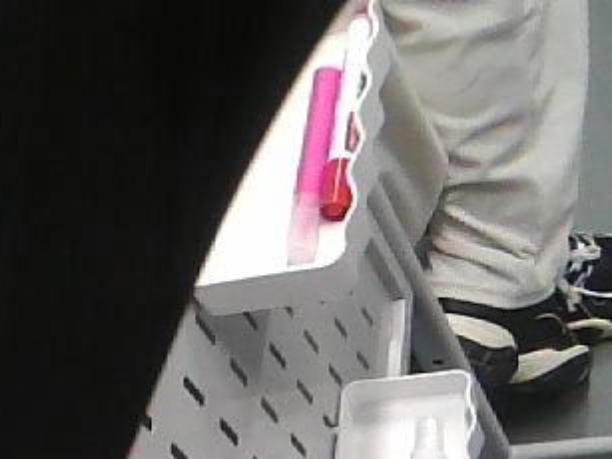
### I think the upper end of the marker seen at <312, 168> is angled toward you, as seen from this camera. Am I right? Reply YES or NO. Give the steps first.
Ends: upper <329, 66>; lower <296, 265>
Axis, lower to upper (right, down, forward): x=0.10, y=-0.77, z=0.62
Result: NO

